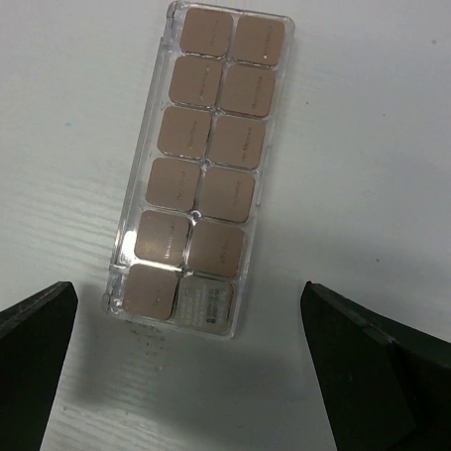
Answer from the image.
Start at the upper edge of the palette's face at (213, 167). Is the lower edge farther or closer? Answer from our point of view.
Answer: Closer
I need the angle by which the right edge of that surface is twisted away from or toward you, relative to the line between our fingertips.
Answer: 4 degrees toward me
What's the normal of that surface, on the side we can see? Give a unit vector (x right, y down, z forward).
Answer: x=0.02, y=-0.10, z=-0.99
